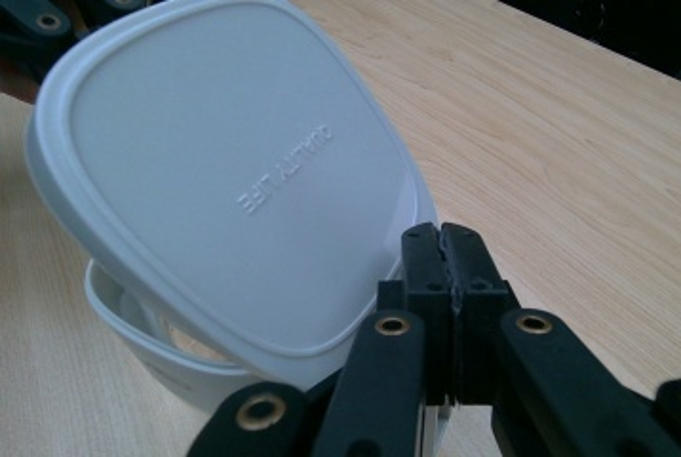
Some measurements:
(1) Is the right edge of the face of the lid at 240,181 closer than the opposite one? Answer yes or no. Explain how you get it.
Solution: Normal (right, down, forward): (0.57, -0.17, -0.80)
Result: no
